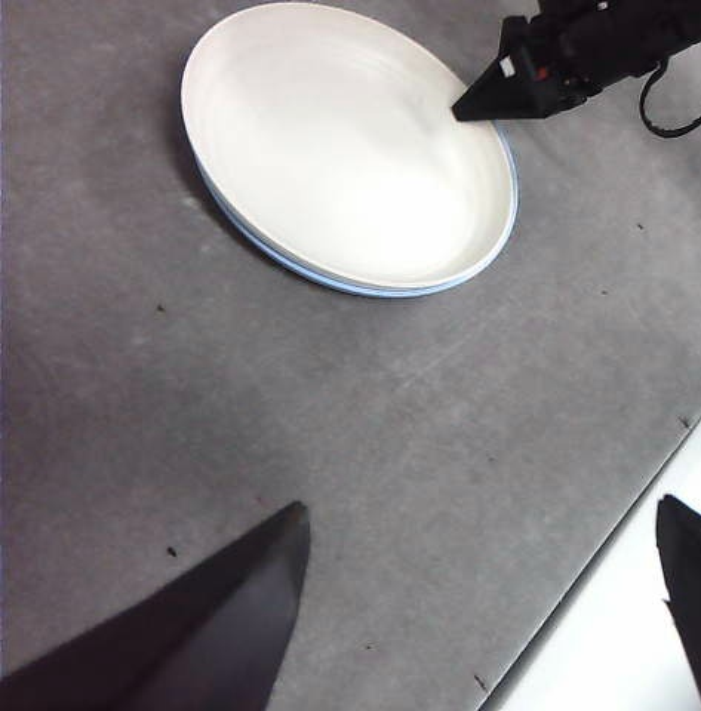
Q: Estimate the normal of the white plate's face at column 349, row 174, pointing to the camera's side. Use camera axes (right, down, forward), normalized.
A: x=0.27, y=-0.41, z=-0.87
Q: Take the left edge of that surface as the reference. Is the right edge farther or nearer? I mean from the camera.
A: farther
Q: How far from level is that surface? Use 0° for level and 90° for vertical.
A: 2°
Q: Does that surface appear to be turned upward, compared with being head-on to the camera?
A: yes
